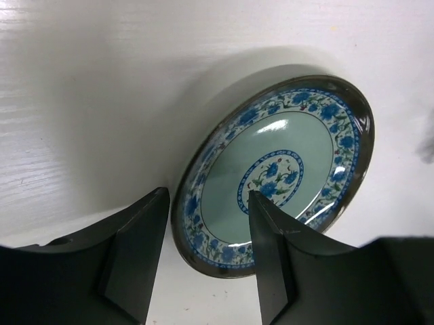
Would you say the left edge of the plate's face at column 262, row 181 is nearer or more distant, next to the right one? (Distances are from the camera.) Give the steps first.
Normal (right, down, forward): x=0.45, y=0.45, z=-0.77
Result: nearer
